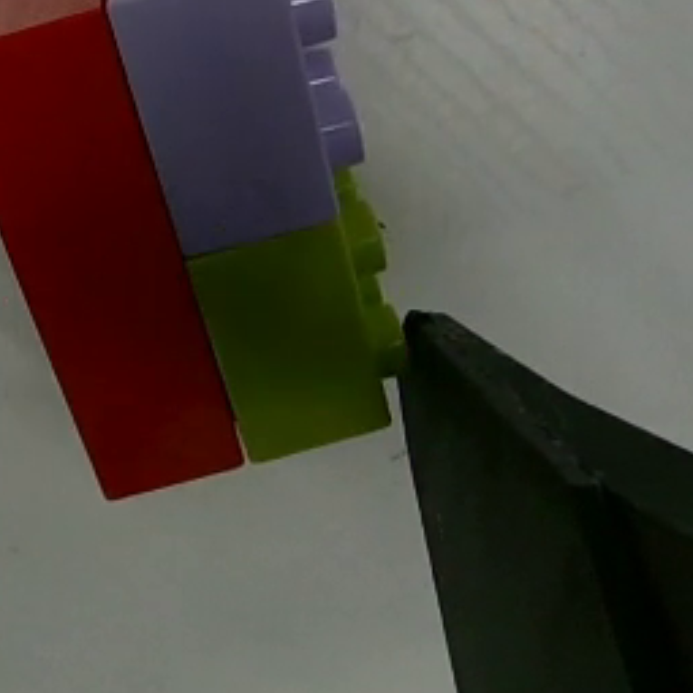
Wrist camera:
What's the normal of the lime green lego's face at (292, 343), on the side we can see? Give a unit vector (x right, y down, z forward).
(0.20, 0.55, -0.81)
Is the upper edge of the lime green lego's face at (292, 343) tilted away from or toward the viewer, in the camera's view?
toward
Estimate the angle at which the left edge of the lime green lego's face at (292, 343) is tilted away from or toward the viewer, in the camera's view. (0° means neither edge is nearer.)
toward by 11 degrees
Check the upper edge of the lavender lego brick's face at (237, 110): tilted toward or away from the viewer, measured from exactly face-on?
toward
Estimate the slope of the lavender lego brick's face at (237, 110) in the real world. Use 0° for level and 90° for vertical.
3 degrees
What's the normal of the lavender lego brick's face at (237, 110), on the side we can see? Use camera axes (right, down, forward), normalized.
(0.16, 0.51, -0.85)
